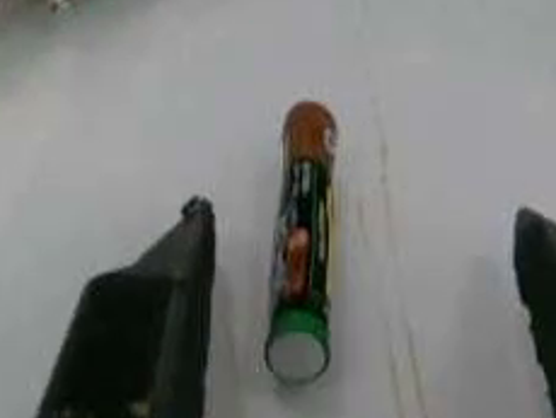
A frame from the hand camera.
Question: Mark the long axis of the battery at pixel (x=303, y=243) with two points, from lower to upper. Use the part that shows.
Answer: (x=294, y=384) and (x=312, y=102)

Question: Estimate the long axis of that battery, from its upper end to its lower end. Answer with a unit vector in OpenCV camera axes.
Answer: (-0.08, 0.65, -0.75)

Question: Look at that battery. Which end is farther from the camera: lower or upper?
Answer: upper

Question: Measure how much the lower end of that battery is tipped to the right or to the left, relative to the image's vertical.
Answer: 4 degrees left

